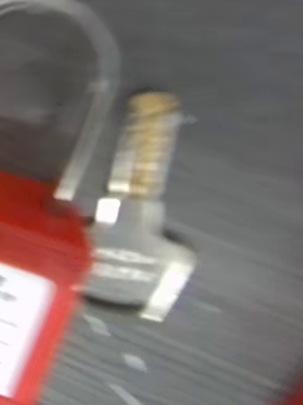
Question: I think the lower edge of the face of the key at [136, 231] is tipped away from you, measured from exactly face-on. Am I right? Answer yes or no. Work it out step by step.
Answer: Normal (right, down, forward): (0.28, 0.55, -0.79)
Result: yes

